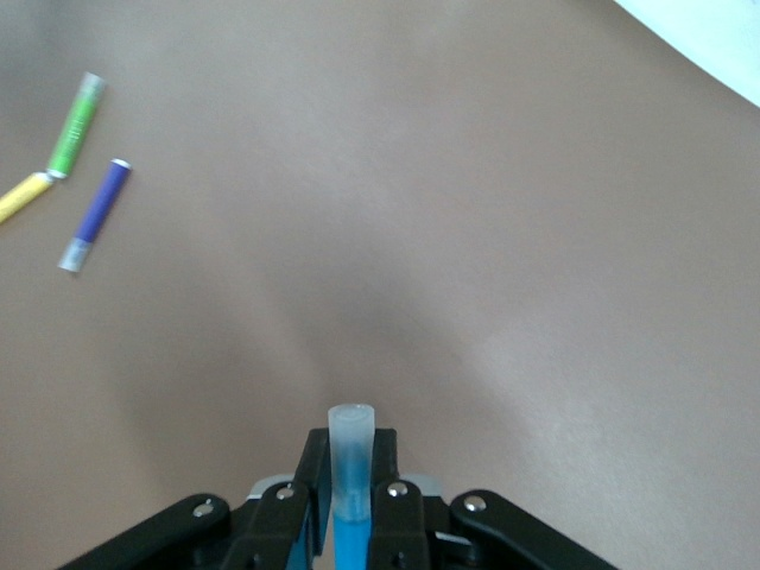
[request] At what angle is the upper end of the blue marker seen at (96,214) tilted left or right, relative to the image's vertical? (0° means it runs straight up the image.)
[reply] Right by 28 deg
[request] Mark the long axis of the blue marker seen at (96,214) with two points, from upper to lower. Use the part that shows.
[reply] (124,161) and (66,269)
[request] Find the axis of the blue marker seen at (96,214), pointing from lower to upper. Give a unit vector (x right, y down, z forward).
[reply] x=0.40, y=-0.91, z=0.13
